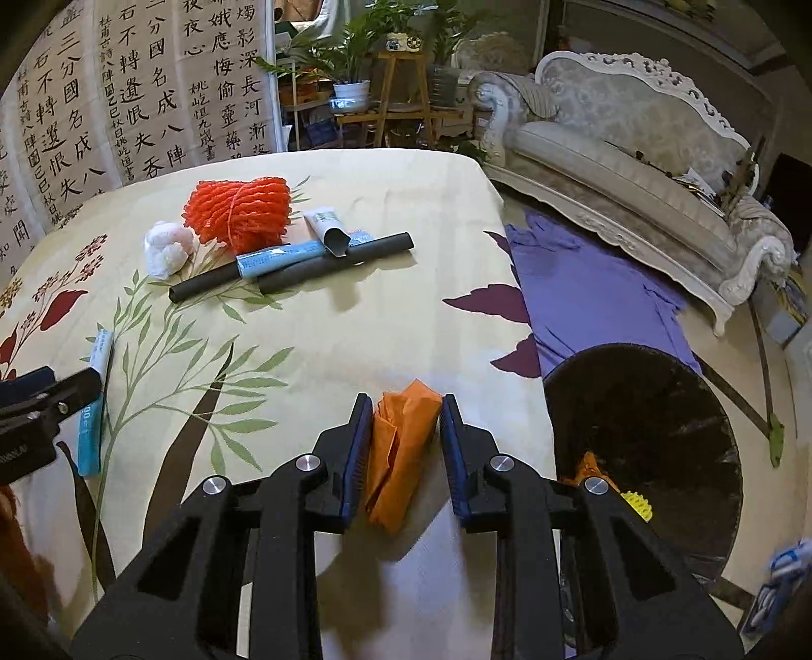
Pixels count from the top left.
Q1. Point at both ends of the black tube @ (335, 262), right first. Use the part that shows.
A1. (412, 239) and (259, 288)

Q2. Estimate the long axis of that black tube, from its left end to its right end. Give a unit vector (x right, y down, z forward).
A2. x=0.91, y=-0.33, z=0.24

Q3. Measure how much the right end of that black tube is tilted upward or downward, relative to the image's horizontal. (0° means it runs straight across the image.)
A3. Upward by 18°.

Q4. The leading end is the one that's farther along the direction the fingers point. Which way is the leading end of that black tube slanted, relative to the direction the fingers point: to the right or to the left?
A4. To the right.

